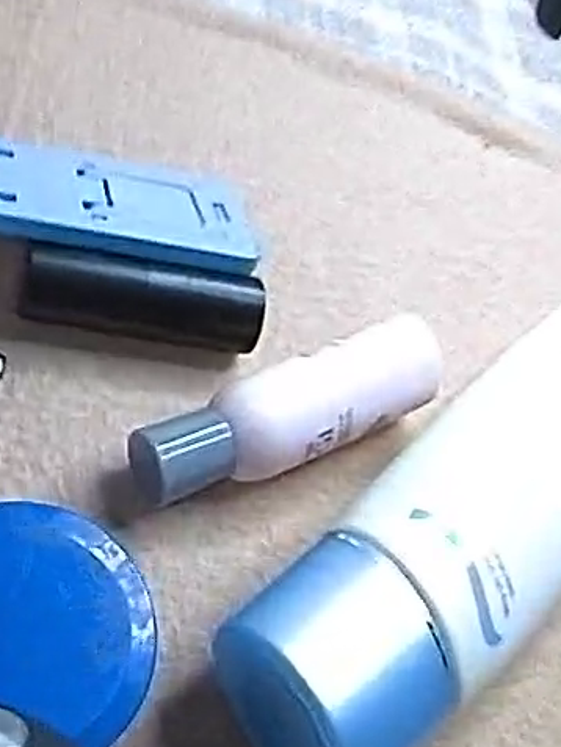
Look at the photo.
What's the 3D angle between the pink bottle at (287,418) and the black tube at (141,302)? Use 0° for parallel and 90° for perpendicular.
30 deg
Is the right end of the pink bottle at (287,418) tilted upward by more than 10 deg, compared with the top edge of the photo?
yes
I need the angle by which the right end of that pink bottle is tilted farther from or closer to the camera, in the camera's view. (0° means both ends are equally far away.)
29 deg farther
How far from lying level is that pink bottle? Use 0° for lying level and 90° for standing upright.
4 deg
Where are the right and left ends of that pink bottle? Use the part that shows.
(439,348) and (130,481)
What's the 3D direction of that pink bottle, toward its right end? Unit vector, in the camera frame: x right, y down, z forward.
[0.82, -0.30, 0.48]
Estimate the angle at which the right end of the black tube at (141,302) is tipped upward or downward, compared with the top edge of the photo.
12 deg down
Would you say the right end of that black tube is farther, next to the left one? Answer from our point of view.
yes
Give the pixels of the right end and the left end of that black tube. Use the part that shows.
(263,329) and (18,276)
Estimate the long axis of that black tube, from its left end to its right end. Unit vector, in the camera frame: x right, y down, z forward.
[0.91, 0.19, 0.37]
